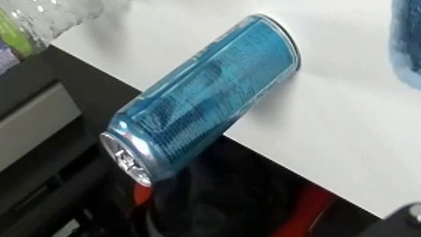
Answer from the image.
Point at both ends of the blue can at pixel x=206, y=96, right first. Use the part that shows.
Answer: x=283, y=29 and x=123, y=169
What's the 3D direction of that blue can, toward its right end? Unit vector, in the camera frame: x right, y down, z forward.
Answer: (0.69, -0.66, 0.30)
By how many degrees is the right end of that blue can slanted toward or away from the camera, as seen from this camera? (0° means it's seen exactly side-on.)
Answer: 19° away from the camera
